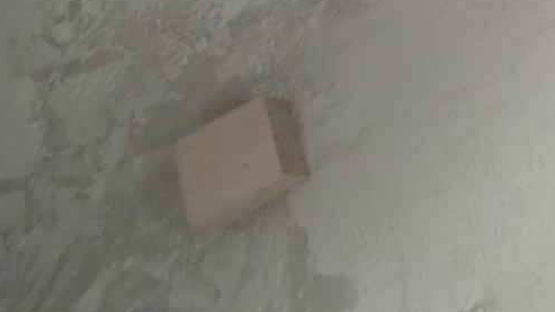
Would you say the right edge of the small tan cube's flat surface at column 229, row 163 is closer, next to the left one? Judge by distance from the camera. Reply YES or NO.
YES
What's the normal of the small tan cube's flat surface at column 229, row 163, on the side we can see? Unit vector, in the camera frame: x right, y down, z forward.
x=-0.45, y=-0.10, z=-0.89
